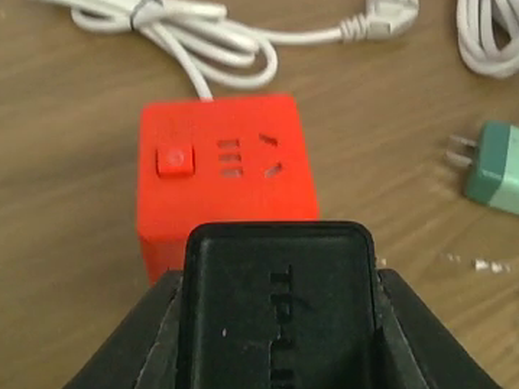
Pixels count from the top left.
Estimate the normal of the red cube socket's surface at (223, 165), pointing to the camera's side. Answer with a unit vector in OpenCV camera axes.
x=0.02, y=-0.55, z=-0.83
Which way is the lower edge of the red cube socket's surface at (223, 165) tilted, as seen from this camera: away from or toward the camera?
Toward.
